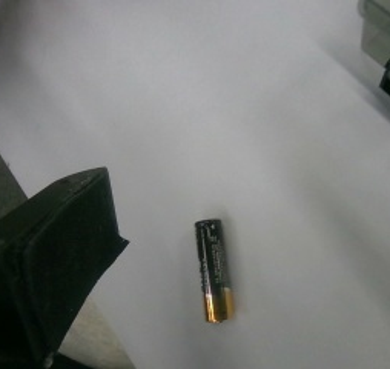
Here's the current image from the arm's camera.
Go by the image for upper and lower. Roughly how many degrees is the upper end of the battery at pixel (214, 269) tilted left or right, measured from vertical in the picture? 8 degrees left
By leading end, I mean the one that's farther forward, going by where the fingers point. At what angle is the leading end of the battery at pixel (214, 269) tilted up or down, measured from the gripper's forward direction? 63 degrees up
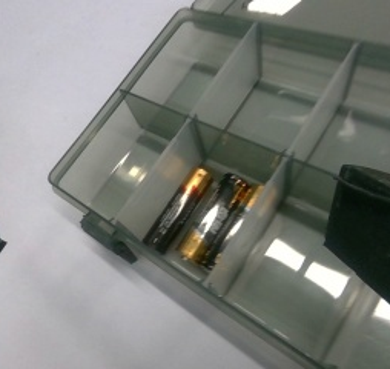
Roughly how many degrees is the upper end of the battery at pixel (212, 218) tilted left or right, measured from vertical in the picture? 33 degrees right
